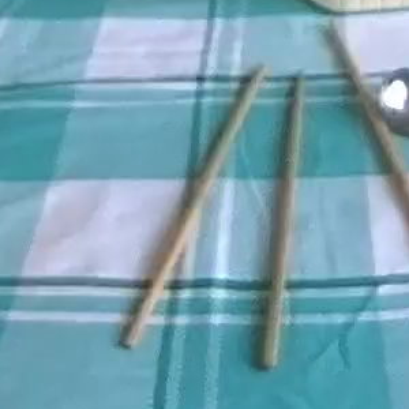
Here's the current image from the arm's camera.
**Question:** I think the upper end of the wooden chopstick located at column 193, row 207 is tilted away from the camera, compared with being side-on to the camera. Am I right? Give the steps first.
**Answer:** Ends: upper column 259, row 64; lower column 126, row 348
Axis, lower to upper (right, down, forward): [0.30, -0.67, 0.68]
Result: Yes

